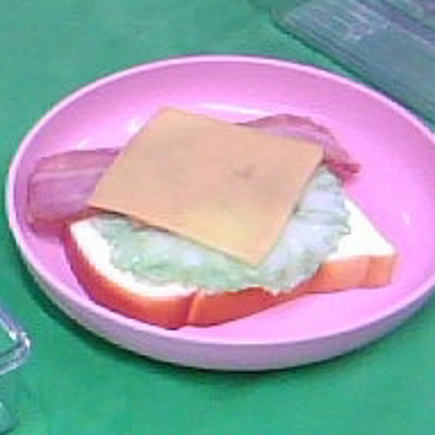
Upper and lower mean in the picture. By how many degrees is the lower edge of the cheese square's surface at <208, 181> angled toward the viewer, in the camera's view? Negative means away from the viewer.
51
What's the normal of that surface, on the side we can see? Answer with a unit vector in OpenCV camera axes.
(0.07, -0.75, -0.65)
